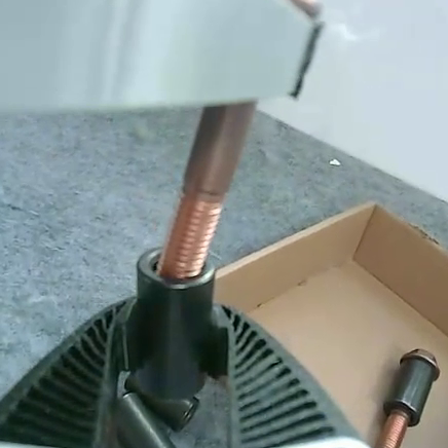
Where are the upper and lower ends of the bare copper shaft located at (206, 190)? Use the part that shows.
(233, 96) and (179, 281)

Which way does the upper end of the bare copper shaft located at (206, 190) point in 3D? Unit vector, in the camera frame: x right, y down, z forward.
(0.28, -0.90, -0.34)

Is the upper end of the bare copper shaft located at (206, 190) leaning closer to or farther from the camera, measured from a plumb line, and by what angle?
18 degrees farther from the camera

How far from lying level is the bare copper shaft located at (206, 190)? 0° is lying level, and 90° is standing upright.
72 degrees

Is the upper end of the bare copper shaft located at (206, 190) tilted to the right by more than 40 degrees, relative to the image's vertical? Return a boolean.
False

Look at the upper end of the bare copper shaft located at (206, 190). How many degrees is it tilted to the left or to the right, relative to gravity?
4 degrees to the right

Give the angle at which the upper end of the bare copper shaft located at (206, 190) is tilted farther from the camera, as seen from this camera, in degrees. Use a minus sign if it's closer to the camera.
-17

